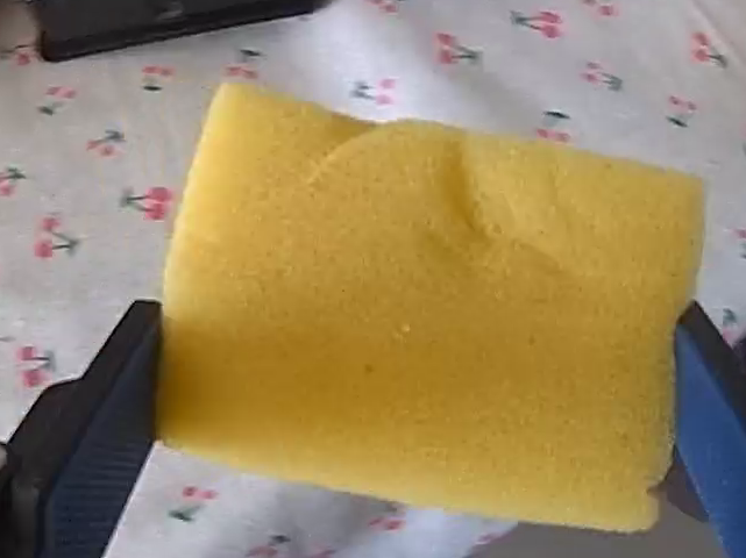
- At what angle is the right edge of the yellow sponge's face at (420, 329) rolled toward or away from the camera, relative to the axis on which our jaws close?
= 1 degree away from the camera.
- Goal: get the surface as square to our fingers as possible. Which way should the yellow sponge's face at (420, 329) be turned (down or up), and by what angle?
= Turn it 29 degrees down.
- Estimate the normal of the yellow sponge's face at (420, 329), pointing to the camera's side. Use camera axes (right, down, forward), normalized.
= (-0.02, -0.03, -1.00)
